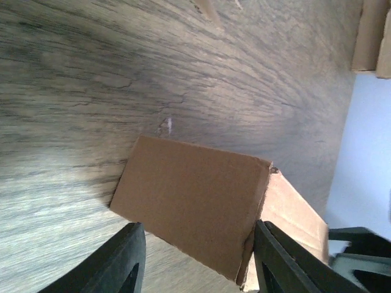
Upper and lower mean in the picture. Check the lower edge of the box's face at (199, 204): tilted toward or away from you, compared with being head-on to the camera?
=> toward
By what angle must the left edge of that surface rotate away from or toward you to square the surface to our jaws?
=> turn it toward me by 32°
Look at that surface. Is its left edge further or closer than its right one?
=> further
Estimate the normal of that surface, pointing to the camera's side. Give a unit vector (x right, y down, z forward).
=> [-0.54, -0.41, -0.73]
